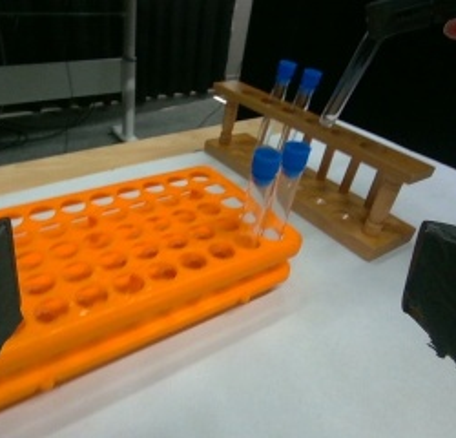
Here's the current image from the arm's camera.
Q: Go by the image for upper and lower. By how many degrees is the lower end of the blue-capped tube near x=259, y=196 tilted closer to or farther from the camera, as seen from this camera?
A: Farther by 41°
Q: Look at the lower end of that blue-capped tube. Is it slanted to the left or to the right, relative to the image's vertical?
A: Left
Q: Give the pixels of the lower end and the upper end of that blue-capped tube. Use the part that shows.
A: x=250, y=244 and x=269, y=146
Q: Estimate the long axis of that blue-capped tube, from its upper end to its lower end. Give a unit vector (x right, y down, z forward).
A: [-0.09, 0.71, 0.70]
